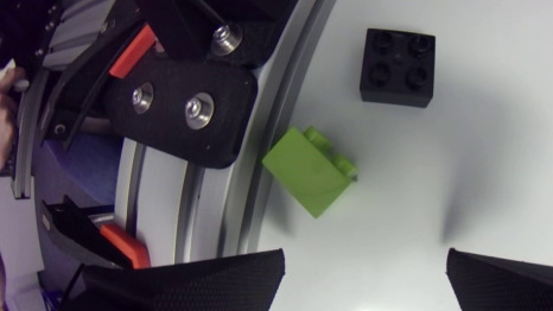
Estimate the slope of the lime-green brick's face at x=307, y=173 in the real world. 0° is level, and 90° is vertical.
0°
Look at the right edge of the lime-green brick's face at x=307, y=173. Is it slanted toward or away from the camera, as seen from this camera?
toward
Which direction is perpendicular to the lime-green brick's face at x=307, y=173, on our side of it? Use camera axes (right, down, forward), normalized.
x=-0.37, y=-0.08, z=-0.93
